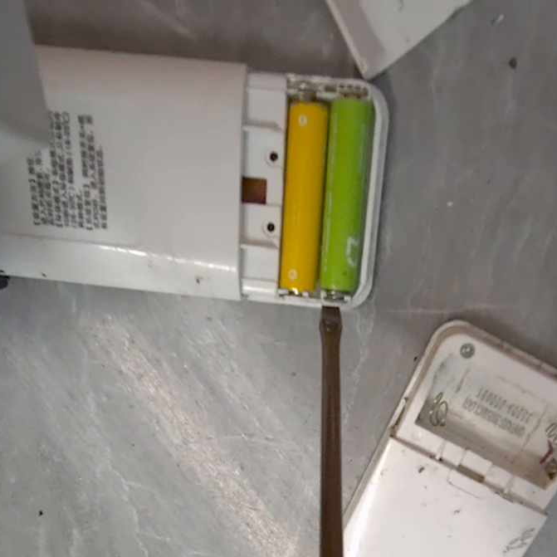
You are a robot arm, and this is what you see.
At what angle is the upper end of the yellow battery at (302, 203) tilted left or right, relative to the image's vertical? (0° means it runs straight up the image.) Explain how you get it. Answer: Ends: upper (307, 101); lower (297, 294)
Result: 3 degrees right.
